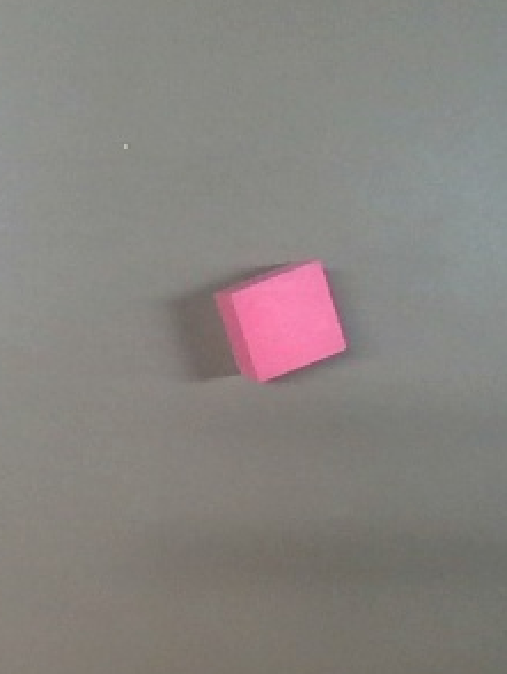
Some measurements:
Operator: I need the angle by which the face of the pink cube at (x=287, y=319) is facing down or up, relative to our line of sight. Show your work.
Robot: Normal (right, down, forward): (0.20, 0.05, -0.98)
Result: Down by 2°.
